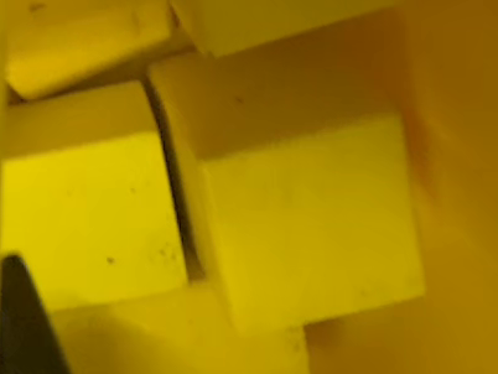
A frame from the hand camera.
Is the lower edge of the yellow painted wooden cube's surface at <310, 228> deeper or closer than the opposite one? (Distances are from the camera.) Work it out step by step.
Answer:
Normal (right, down, forward): [0.30, 0.56, -0.77]
Result: Deeper
